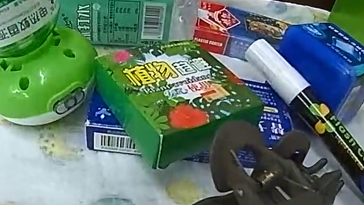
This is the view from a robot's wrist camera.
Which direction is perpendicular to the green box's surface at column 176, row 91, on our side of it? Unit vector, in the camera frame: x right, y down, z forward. (0.19, -0.77, -0.61)
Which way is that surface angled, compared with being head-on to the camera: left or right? right
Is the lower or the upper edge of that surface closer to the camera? lower
